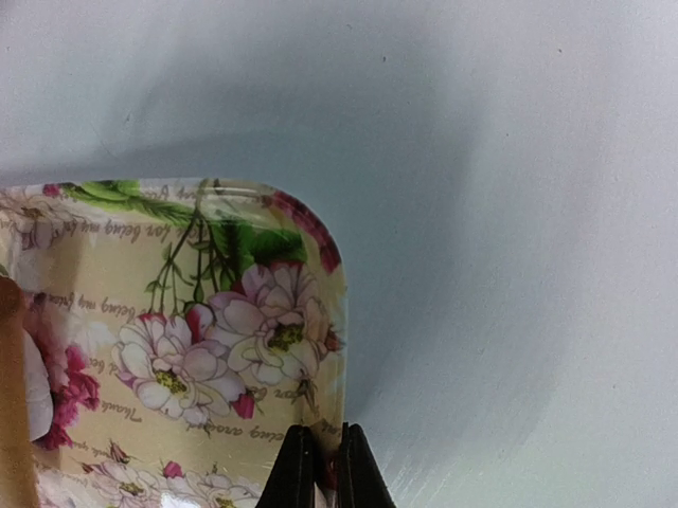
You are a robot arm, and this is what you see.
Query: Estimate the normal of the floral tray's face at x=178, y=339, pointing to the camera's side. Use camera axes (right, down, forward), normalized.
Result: (0.01, 0.13, -0.99)
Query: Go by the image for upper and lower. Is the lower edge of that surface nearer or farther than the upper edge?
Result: Farther
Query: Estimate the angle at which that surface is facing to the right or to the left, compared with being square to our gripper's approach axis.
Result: To the left by 1°
